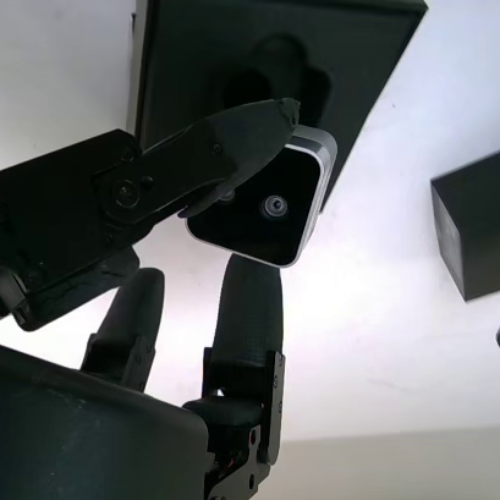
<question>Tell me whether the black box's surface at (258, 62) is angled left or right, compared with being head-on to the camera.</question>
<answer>Right.</answer>
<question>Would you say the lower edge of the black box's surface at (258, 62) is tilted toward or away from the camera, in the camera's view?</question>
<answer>Away.</answer>
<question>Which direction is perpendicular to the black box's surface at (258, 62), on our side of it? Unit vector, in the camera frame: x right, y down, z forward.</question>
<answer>(0.21, 0.78, -0.59)</answer>
